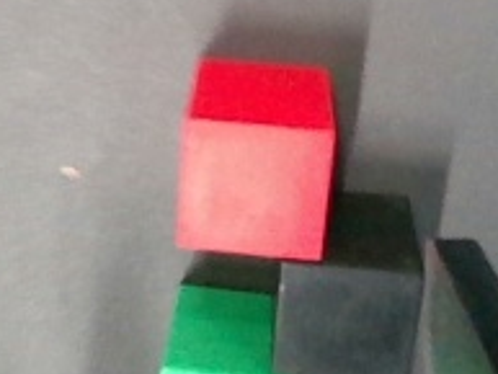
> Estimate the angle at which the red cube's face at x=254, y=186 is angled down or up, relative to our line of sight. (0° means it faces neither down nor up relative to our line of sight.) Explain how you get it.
Normal (right, down, forward): x=-0.06, y=0.41, z=-0.91
Result: Down by 24°
